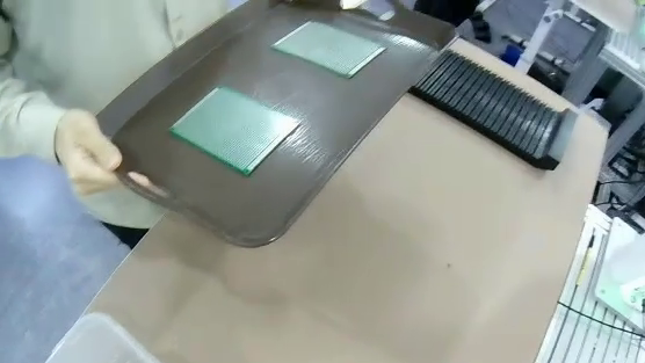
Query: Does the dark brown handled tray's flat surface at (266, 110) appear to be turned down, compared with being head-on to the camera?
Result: Nope.
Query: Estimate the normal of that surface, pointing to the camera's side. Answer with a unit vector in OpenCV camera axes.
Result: (-0.07, -0.62, -0.78)
